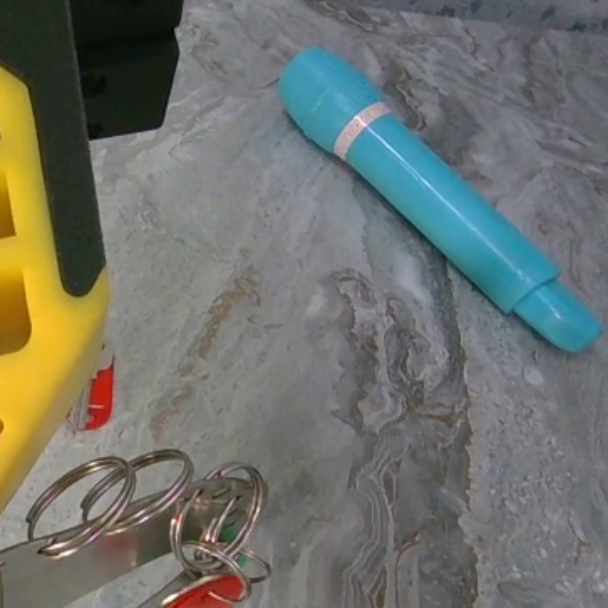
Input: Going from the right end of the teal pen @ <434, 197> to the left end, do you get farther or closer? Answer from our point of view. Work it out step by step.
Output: Ends: left <292, 59>; right <586, 347>
Axis, right to left (right, down, forward): [-0.60, -0.74, 0.28]
Result: Farther.
